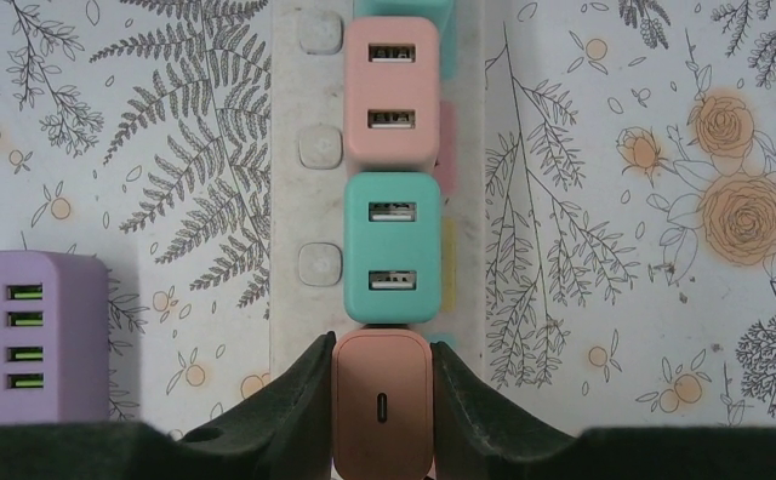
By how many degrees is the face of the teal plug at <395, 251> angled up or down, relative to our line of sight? 7° up
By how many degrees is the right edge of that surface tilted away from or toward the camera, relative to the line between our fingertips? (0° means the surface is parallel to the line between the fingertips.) 2° away from the camera
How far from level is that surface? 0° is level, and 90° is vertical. 2°
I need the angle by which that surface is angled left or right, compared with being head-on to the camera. 2° right
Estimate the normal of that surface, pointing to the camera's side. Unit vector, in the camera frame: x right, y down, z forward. (0.03, -0.15, -0.99)
